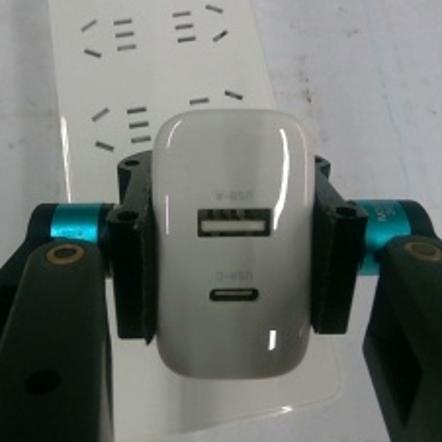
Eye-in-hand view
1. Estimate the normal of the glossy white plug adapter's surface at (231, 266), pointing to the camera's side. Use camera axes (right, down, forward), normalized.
x=0.05, y=0.11, z=-0.99
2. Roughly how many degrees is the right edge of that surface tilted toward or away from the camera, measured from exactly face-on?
4° away
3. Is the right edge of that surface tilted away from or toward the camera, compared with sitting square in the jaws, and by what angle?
2° toward
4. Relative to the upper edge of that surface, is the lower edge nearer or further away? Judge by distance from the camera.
further away
